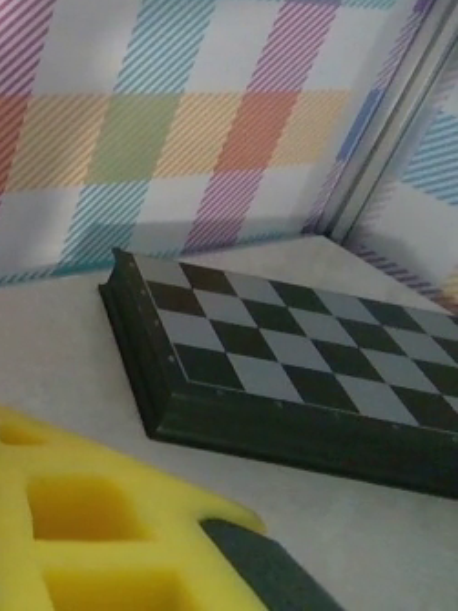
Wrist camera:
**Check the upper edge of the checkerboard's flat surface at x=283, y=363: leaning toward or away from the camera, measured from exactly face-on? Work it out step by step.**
Normal (right, down, forward): (0.38, -0.80, -0.47)
Result: Away.

